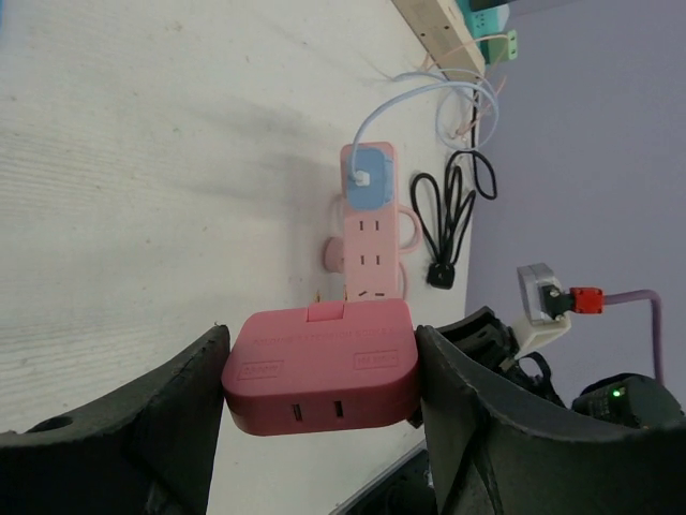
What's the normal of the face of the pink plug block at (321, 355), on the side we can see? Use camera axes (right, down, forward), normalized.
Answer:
(-0.11, -0.88, -0.46)
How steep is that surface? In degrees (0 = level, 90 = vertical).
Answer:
83°.
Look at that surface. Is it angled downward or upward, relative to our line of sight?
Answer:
Up.
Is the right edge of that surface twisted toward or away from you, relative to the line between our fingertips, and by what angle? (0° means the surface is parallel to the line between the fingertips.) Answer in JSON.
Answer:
{"direction": "toward", "degrees": 6}
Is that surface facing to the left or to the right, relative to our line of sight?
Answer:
Left.
